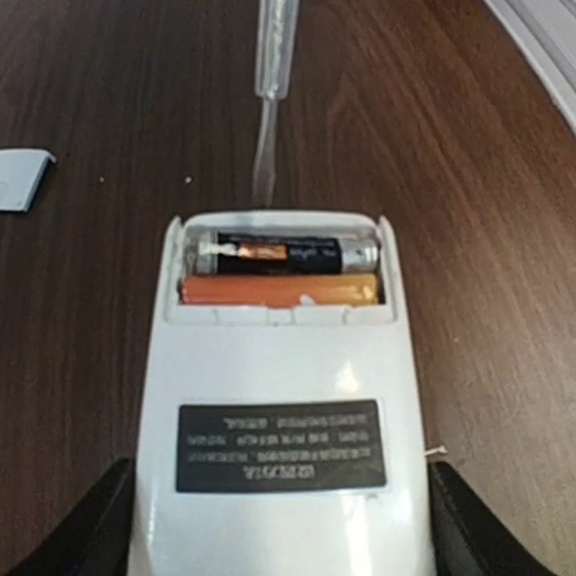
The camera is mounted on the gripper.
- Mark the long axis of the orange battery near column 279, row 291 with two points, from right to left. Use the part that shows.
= column 377, row 289 and column 181, row 291
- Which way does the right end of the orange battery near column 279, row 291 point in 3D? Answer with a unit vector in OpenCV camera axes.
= (1.00, -0.01, 0.08)
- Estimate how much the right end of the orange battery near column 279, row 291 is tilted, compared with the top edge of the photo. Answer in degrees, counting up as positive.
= 1
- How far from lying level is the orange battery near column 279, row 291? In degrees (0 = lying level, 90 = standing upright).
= 15 degrees
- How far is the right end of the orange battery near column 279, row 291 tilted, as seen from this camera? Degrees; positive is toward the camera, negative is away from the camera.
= -4
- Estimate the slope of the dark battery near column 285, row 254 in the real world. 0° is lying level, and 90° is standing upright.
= 12 degrees
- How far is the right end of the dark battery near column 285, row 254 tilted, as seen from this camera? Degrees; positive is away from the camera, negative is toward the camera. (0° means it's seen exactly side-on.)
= 0
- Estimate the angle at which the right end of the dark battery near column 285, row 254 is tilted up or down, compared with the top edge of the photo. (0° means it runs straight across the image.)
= 2 degrees down
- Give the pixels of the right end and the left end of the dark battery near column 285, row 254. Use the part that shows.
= column 378, row 257 and column 193, row 251
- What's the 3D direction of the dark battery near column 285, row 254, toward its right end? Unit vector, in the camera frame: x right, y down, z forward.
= (1.00, 0.03, 0.01)
